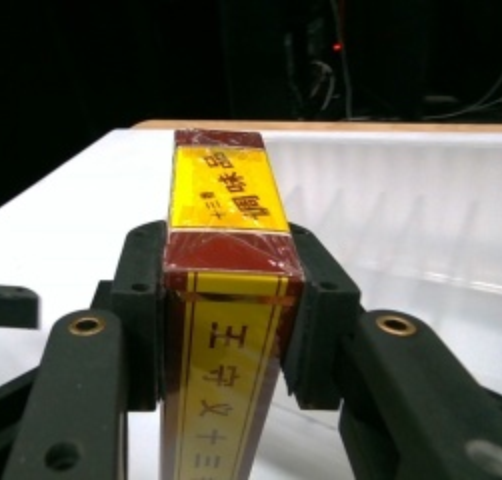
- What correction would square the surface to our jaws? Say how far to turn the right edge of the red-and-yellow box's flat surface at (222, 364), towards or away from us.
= turn it away from us by 1°
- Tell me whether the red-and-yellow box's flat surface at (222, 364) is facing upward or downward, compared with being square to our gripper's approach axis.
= downward
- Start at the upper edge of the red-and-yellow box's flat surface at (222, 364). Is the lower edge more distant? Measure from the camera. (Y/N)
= Y
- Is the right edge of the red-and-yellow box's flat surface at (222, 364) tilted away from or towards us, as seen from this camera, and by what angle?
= away from us by 5°
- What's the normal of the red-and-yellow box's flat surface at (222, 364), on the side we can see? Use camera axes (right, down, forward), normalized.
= x=0.12, y=0.53, z=-0.84
